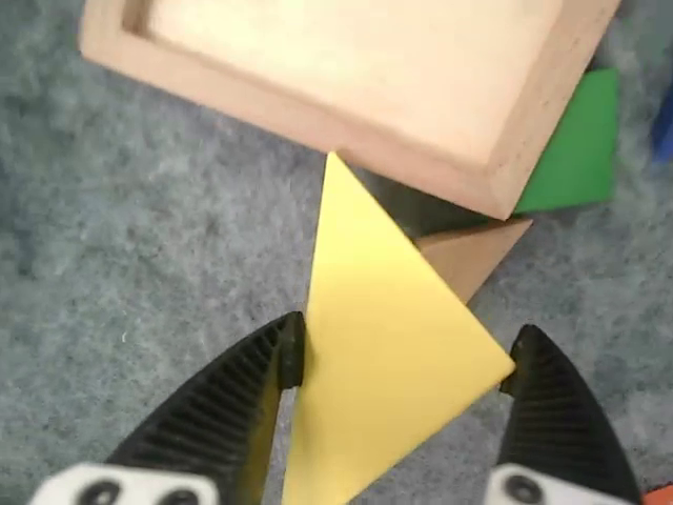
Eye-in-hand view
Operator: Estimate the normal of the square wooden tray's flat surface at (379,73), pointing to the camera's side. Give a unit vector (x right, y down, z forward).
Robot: [0.00, 0.31, -0.95]
